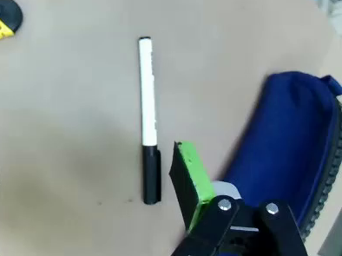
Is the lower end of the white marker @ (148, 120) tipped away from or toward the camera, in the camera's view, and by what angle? 4 degrees away from the camera.
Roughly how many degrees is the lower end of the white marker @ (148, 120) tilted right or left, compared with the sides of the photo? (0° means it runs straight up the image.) 3 degrees right.
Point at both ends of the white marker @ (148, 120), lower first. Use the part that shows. (151, 204) and (143, 37)
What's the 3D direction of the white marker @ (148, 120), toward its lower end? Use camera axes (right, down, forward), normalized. x=0.05, y=0.99, z=0.10
